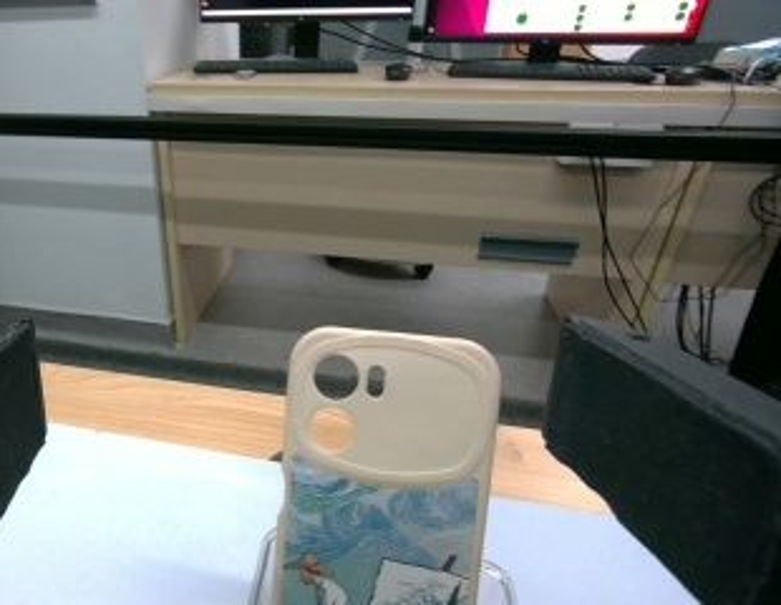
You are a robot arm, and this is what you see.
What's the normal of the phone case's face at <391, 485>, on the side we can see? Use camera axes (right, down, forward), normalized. (0.04, 0.03, -1.00)
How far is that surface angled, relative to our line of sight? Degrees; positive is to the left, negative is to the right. -2
